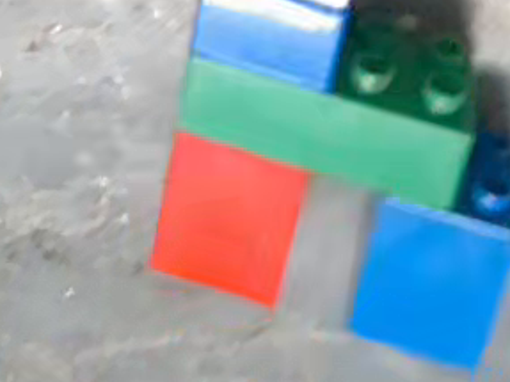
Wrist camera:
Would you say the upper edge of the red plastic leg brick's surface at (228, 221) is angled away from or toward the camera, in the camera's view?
Toward the camera

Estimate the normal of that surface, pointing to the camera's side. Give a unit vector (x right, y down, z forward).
(-0.19, 0.59, -0.79)

